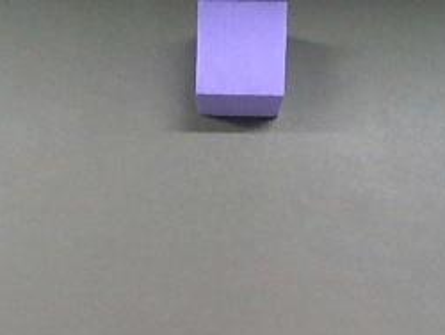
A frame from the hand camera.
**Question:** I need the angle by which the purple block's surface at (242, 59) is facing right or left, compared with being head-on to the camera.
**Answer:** Right by 3°

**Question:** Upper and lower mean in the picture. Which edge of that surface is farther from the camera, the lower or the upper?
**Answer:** Upper

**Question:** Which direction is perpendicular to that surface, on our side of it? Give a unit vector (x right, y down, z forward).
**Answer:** x=0.02, y=-0.15, z=-0.99

